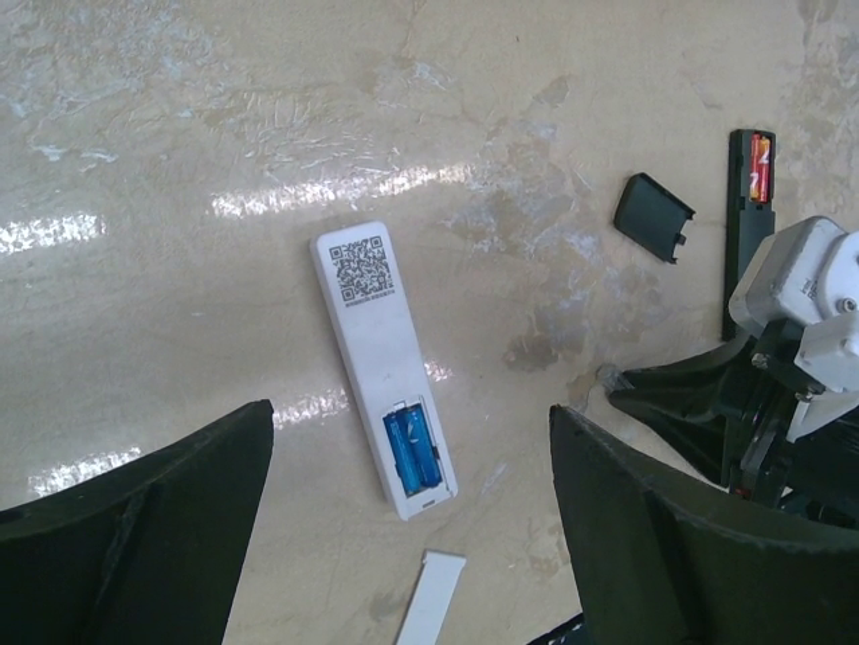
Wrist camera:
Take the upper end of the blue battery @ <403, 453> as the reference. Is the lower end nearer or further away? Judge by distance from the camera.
further away
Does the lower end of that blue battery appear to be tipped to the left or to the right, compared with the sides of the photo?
right
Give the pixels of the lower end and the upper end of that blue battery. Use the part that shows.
<415, 493> and <391, 413>
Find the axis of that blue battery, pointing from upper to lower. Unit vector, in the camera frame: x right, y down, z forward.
(0.26, 0.95, 0.20)
